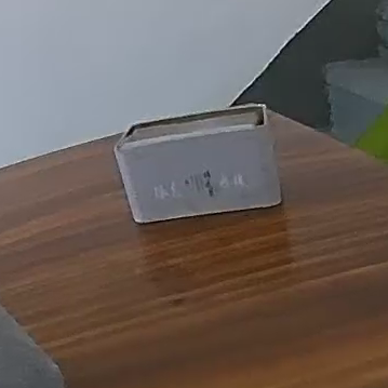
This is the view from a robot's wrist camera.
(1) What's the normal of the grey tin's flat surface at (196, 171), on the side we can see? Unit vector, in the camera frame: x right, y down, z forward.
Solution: [-0.11, 0.27, -0.96]
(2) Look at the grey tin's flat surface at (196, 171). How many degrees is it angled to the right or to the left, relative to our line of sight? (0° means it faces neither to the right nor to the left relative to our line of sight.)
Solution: Left by 6 deg
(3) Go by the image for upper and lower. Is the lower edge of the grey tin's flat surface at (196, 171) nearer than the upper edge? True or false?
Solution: False
